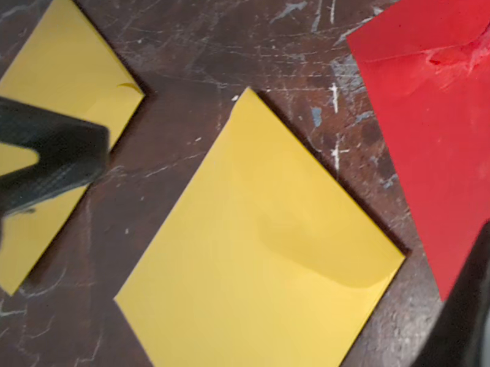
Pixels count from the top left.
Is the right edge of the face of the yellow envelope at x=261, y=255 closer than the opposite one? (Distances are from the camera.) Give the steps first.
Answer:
Normal (right, down, forward): [-0.77, 0.06, -0.63]
Result: Yes.
